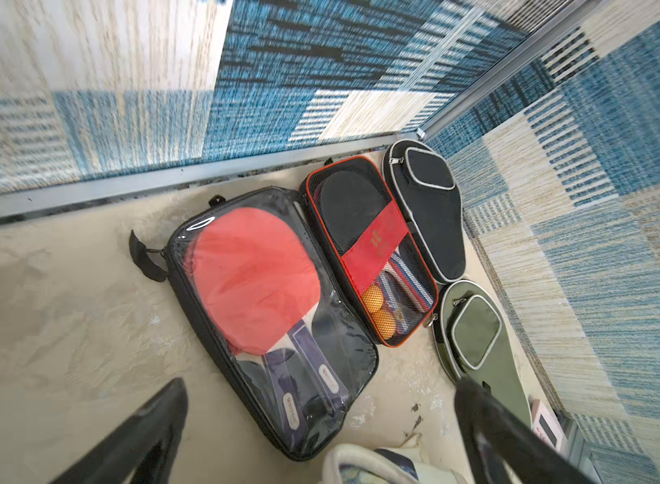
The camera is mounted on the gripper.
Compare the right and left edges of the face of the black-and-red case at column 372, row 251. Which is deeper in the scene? The right edge.
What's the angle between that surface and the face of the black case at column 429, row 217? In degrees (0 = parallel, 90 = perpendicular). 4 degrees.
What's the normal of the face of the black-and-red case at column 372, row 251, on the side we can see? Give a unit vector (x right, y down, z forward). (0.51, -0.31, -0.80)
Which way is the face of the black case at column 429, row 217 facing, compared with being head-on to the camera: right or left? Right.
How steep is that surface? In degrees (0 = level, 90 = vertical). 4 degrees.
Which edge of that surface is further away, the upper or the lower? The upper edge.
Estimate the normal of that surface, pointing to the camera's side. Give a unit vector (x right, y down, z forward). (0.49, -0.26, -0.83)
